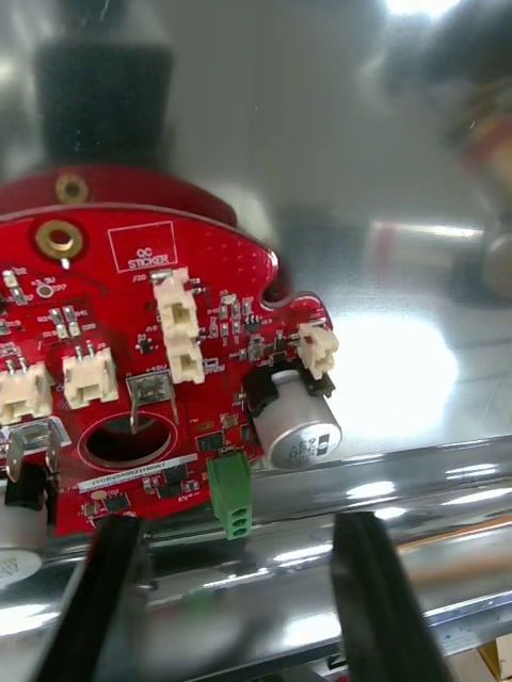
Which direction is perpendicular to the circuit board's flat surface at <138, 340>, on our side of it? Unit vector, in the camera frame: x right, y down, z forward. (0.27, 0.66, -0.70)
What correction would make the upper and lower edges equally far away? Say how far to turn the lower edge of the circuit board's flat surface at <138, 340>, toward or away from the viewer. turn it toward the viewer by 42 degrees
